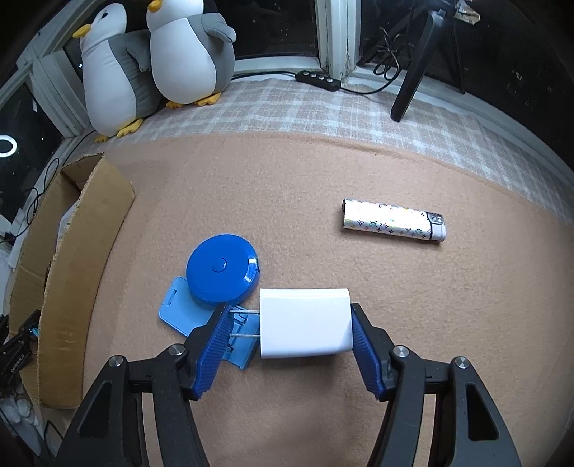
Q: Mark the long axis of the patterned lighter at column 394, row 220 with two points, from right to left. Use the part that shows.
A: column 446, row 231 and column 341, row 211
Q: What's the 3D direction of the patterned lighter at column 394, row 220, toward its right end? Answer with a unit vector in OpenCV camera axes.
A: [0.97, 0.14, -0.19]
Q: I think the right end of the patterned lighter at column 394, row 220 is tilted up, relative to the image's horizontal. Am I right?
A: no
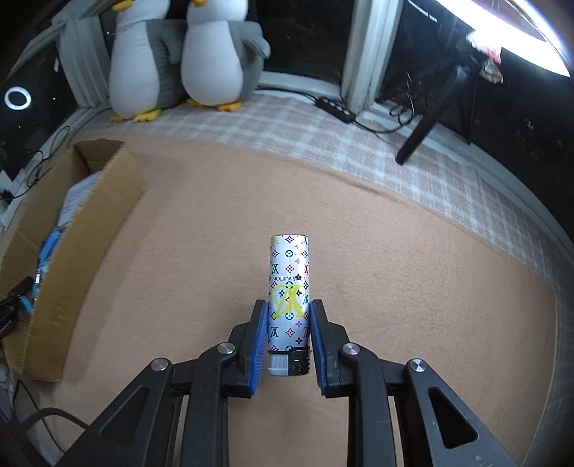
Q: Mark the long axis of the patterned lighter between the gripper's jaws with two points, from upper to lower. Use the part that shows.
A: column 290, row 234 and column 288, row 376
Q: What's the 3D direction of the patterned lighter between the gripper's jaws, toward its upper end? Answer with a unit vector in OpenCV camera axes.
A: [0.01, -0.90, 0.44]
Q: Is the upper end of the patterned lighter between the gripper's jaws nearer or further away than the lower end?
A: further away
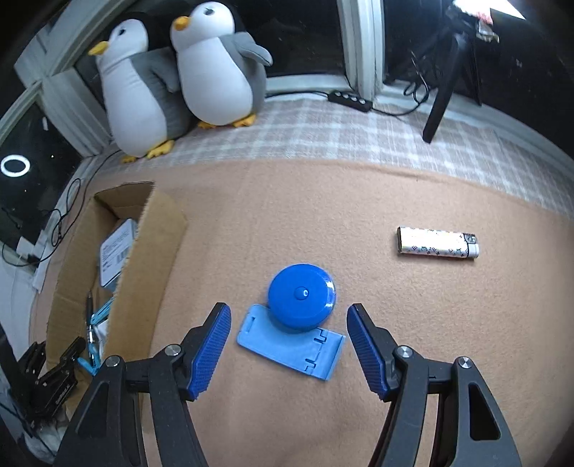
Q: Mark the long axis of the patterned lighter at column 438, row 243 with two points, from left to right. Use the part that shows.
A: column 396, row 239 and column 479, row 248
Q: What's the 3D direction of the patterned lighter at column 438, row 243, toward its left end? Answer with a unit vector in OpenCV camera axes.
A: [-0.96, -0.06, 0.26]
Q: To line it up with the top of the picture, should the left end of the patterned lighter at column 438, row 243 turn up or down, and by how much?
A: turn it 6° down
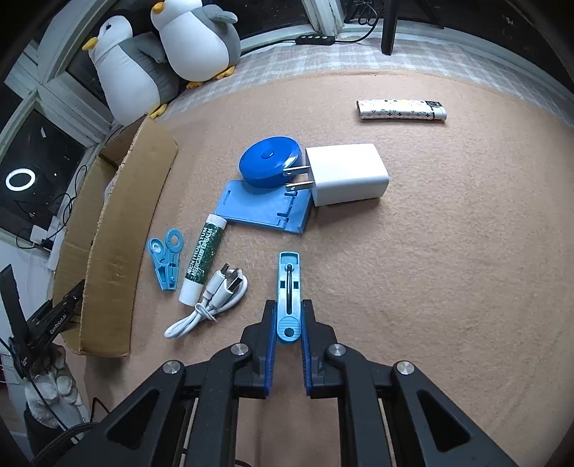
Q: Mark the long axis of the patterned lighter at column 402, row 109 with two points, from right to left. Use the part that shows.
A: column 446, row 111 and column 357, row 111
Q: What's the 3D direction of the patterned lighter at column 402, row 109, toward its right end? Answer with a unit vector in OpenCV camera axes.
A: [0.94, -0.06, -0.32]
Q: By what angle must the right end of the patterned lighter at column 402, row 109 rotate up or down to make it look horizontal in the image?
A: turn it 1° up
